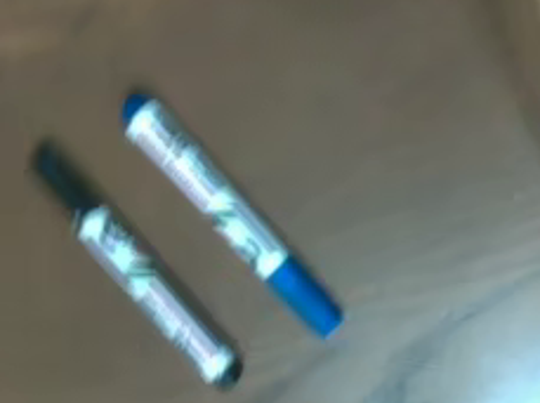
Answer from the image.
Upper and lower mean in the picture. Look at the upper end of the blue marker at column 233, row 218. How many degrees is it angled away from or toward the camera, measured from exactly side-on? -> 7 deg away from the camera.
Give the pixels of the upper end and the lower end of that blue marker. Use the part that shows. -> column 124, row 101 and column 336, row 328
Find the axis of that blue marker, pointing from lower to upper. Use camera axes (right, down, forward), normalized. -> x=-0.68, y=-0.73, z=0.09
